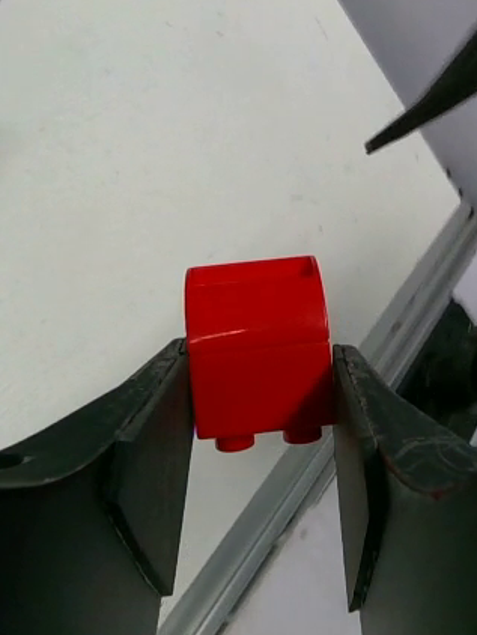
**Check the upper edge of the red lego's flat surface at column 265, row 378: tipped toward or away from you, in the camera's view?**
Toward me.

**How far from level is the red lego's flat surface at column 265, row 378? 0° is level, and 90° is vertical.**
39°.

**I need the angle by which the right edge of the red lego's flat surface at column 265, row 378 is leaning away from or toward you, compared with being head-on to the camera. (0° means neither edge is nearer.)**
Away from me by 4°.

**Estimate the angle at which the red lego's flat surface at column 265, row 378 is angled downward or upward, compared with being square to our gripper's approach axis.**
Upward by 43°.

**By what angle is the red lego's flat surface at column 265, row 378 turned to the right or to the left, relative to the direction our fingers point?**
To the right by 9°.

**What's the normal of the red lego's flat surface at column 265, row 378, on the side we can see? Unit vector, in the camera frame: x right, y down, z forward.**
[0.03, 0.18, -0.98]

